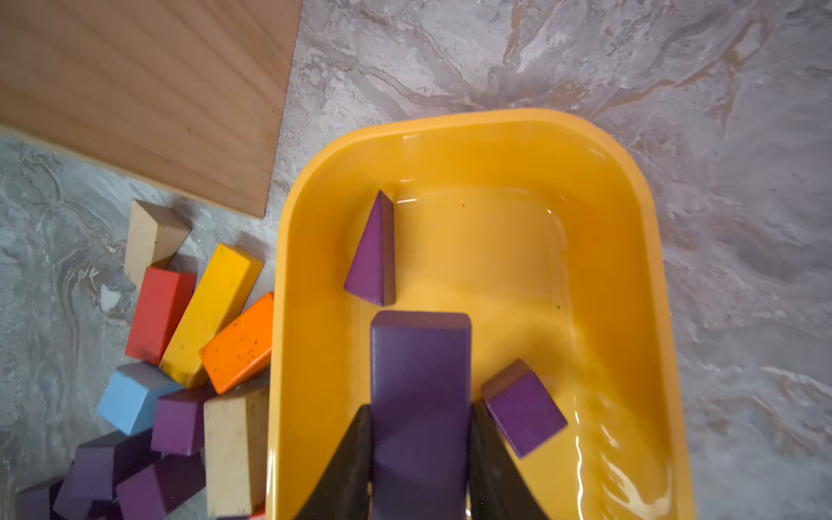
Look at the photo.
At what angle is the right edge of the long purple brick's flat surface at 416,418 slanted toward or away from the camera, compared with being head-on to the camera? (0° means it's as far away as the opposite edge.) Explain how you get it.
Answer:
Normal (right, down, forward): (-0.06, 0.03, -1.00)
Result: 4° toward
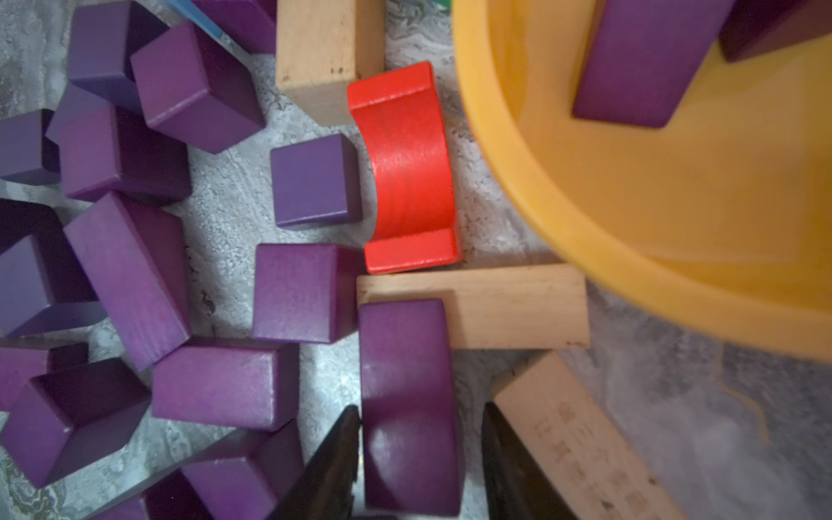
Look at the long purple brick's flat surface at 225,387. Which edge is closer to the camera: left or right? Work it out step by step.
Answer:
Normal (right, down, forward): (-0.20, -0.03, -0.98)
Result: right
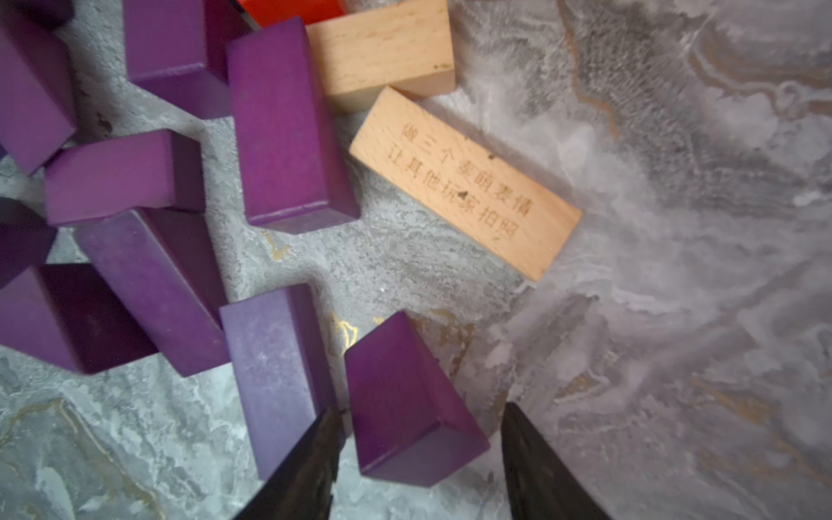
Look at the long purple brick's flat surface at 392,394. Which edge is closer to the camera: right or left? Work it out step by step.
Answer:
Normal (right, down, forward): (-0.50, -0.53, -0.68)
Result: right
